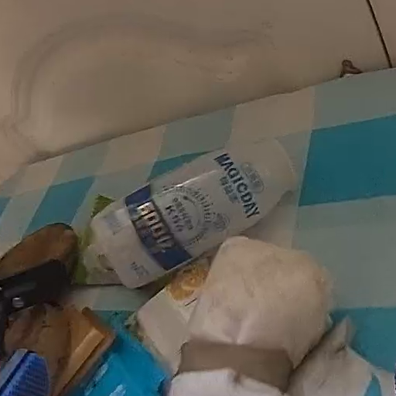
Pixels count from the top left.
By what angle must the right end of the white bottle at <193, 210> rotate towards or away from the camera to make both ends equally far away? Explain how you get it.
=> Ends: right <289, 158>; left <97, 264>
Axis, left to right (right, down, forward): x=0.87, y=-0.47, z=0.13
Result: Turn it towards the camera by 7 degrees.
